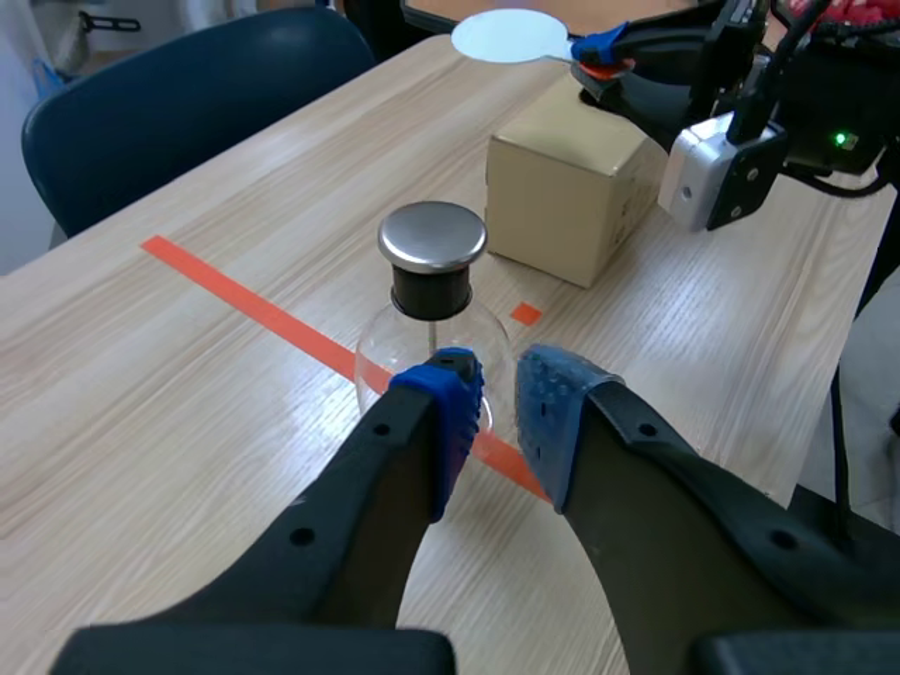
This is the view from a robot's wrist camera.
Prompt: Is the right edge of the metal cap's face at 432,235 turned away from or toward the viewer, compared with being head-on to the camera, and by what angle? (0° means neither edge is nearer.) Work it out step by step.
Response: Normal (right, down, forward): (0.04, -0.65, -0.76)
Result: away by 1°

